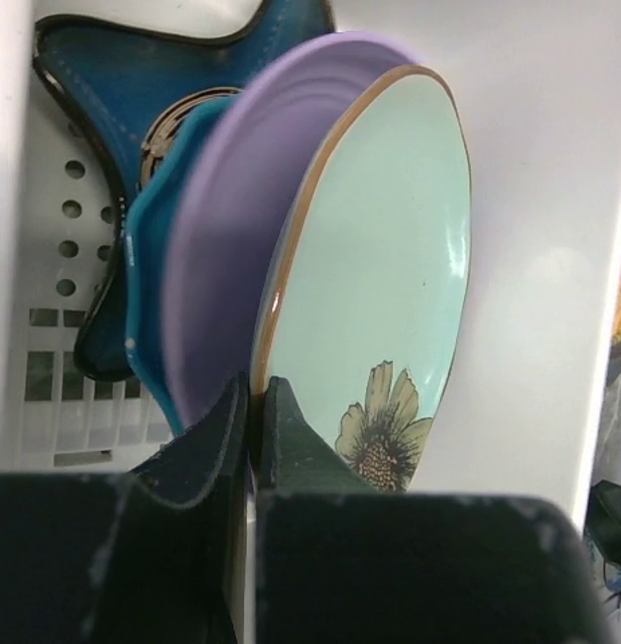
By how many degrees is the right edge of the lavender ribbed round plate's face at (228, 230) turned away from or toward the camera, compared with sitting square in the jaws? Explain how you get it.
Normal (right, down, forward): x=0.73, y=0.15, z=-0.67
Line between the fingertips: x=1.00, y=0.01, z=0.04
Result: away by 45°
